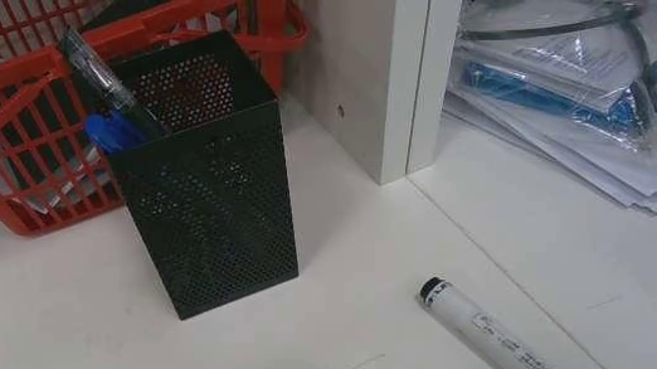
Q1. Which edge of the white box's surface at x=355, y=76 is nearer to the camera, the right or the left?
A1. Right.

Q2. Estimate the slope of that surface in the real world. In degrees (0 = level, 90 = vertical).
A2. 89°.

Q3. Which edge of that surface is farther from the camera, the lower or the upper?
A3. Lower.

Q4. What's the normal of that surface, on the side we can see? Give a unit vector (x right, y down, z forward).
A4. x=-0.86, y=0.37, z=-0.36

